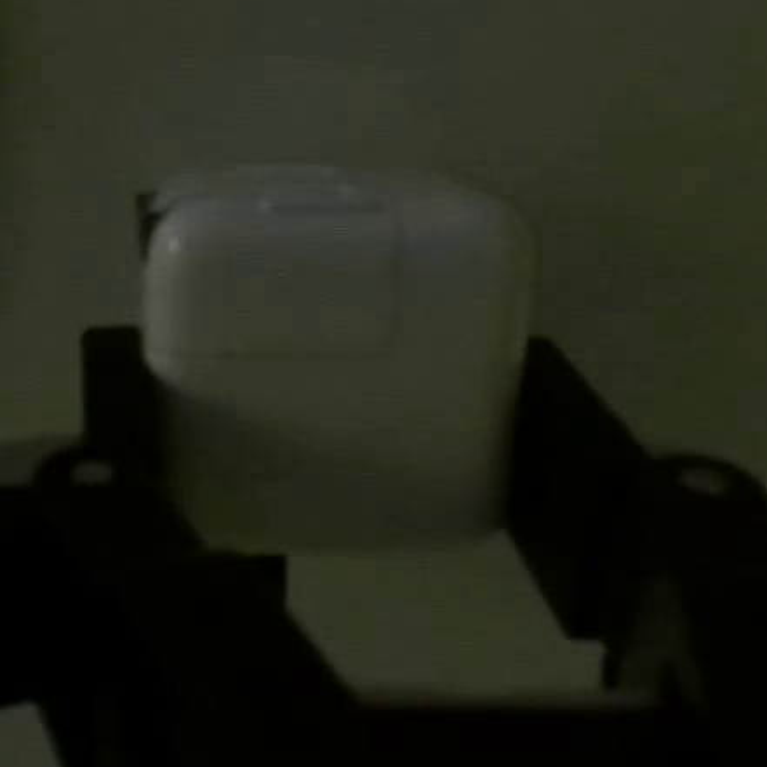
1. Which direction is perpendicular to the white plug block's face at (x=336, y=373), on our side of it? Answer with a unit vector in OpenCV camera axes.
(0.19, 0.31, -0.93)
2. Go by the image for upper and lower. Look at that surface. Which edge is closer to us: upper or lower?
Upper.
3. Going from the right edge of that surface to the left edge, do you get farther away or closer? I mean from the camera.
Closer.
